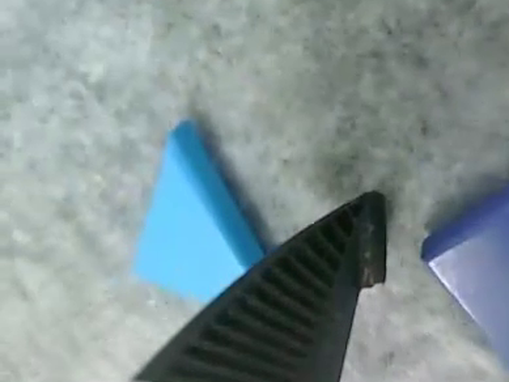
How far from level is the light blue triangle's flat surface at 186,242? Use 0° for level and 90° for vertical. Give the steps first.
Normal (right, down, forward): x=-0.38, y=0.49, z=-0.78
Up: x=-0.30, y=0.52, z=-0.80
Result: 5 deg
